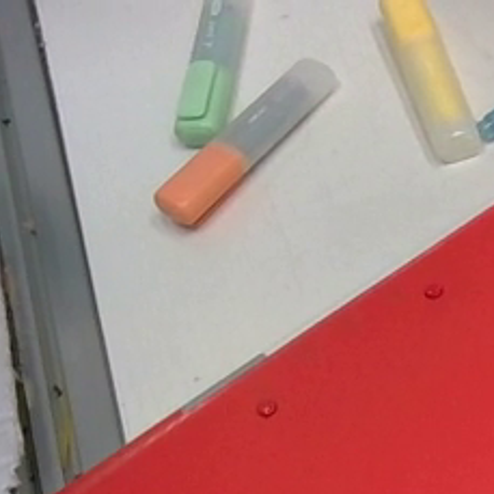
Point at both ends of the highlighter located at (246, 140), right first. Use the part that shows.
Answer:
(327, 66) and (167, 215)
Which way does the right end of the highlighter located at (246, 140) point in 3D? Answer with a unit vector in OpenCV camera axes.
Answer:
[0.59, -0.61, 0.53]
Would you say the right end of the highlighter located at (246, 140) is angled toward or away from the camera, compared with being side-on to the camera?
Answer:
Away from the camera
